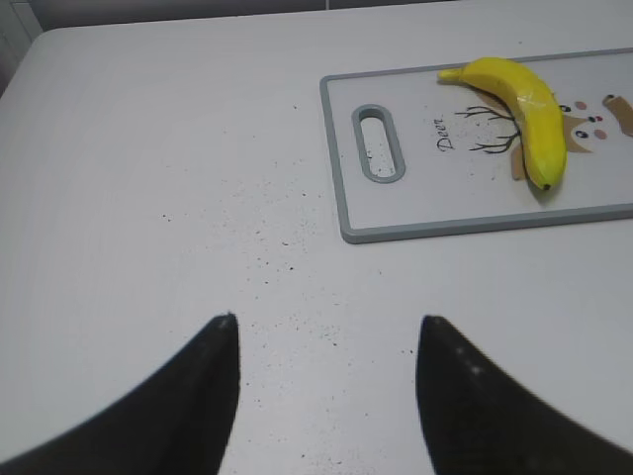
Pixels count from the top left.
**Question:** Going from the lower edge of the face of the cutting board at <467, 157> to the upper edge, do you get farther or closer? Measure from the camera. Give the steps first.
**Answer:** Normal (right, down, forward): (-0.05, -0.59, -0.80)
Result: Farther

